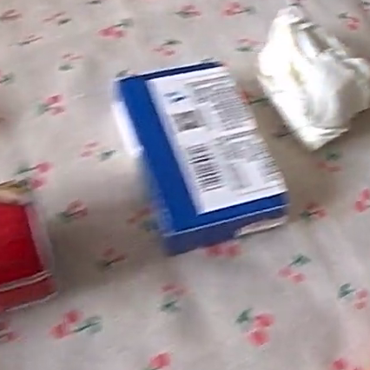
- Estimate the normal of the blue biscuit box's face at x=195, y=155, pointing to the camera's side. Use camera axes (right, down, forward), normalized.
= x=0.06, y=-0.52, z=-0.85
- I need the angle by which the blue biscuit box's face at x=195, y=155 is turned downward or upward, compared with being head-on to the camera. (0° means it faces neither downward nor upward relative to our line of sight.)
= up by 35°
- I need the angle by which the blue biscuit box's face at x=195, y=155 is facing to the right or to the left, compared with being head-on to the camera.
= right by 6°
